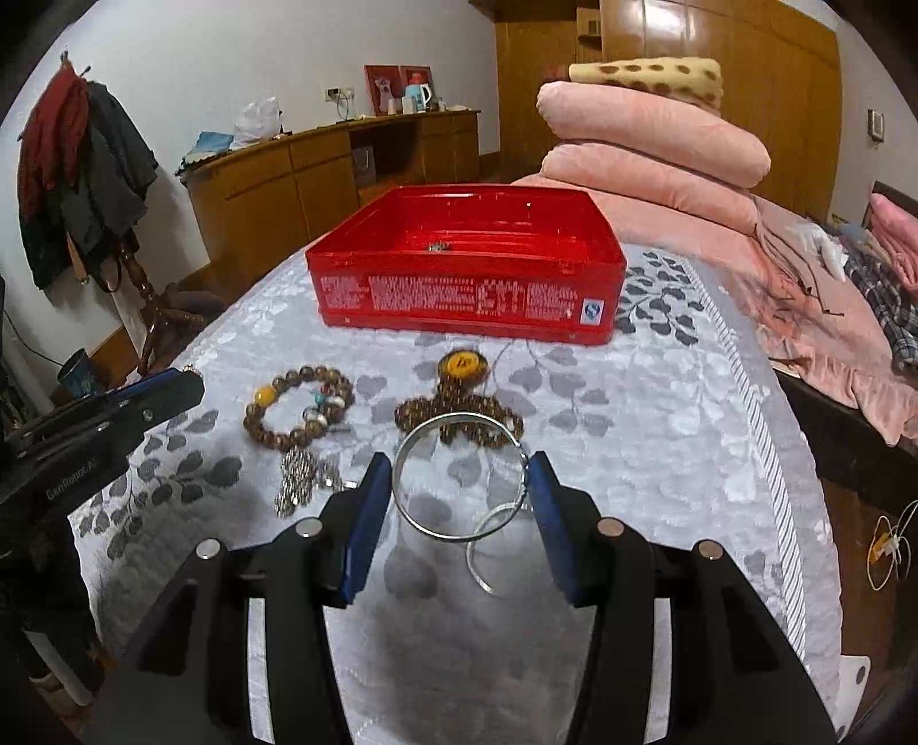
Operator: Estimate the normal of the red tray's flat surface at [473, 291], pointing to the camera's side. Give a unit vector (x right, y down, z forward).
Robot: x=-0.19, y=0.66, z=-0.73
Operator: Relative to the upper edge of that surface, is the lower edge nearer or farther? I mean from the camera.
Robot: farther
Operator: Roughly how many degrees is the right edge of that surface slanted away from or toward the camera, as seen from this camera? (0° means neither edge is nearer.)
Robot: 10 deg toward
